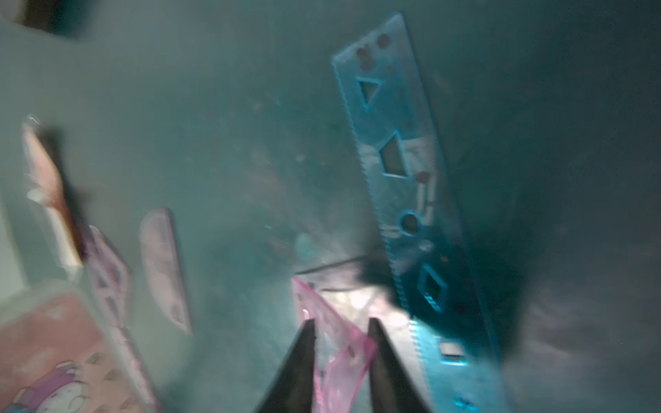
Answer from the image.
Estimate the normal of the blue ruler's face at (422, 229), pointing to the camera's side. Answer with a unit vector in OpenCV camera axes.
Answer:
[-0.50, 0.19, -0.85]
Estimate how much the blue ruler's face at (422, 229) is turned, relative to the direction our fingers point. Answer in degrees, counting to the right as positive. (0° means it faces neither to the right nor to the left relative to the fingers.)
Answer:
-29
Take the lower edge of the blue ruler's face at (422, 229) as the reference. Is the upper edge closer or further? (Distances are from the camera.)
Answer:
closer
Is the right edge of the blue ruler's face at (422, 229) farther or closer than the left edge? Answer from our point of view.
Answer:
closer
